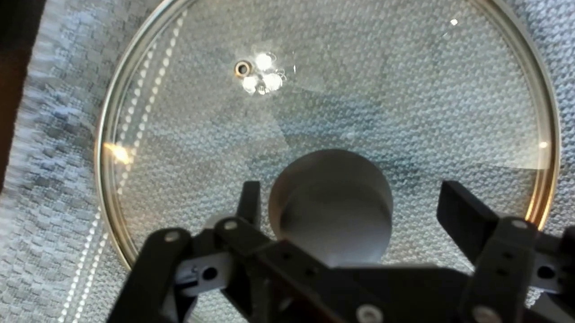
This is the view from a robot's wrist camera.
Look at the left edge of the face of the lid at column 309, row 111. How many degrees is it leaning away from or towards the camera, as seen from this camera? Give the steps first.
Normal (right, down, forward): [0.00, 0.28, -0.96]
Result: 4° towards
